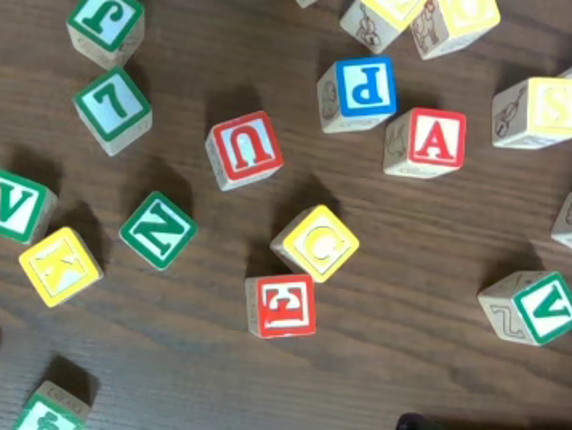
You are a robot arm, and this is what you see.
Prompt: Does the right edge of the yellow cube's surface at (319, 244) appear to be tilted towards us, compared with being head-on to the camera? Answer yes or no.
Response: no

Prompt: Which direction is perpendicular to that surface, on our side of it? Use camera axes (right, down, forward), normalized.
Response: (0.25, -0.09, -0.96)

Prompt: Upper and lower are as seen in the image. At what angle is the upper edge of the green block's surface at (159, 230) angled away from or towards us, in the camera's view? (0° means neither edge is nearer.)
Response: 5 degrees away

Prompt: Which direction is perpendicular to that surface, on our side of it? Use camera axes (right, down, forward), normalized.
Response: (0.26, -0.12, -0.96)

